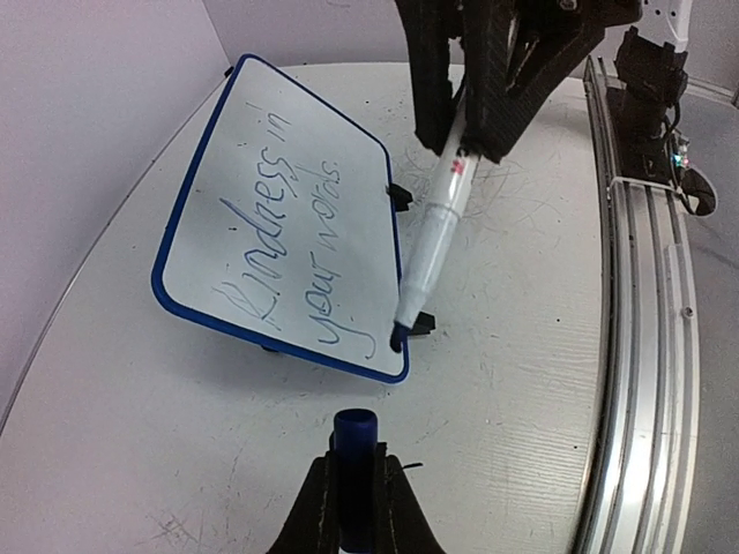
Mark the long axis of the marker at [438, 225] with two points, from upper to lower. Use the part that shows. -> [476, 98] and [395, 351]
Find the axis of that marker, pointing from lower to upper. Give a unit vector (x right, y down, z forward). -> x=0.33, y=-0.94, z=0.06
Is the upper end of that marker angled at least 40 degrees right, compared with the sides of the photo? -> No.
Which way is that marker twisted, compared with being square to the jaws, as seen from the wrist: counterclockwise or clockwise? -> Clockwise.
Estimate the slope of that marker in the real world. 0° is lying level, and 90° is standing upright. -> 22 degrees.
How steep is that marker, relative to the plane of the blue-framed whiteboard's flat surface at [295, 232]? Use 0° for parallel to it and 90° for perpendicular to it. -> 34 degrees.
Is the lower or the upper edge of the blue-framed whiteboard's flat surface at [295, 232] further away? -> Upper.
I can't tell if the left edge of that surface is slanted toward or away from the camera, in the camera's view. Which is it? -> Toward.
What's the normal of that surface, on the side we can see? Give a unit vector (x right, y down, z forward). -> x=0.72, y=-0.39, z=-0.58
